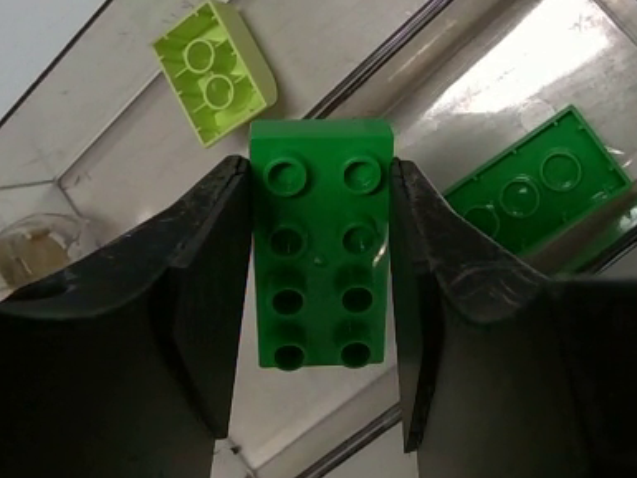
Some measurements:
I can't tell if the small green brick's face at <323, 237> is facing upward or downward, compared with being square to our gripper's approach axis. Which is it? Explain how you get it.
Normal (right, down, forward): [0.03, 0.48, -0.88]
Fingers: [0.03, -0.89, 0.46]
Result: Up.
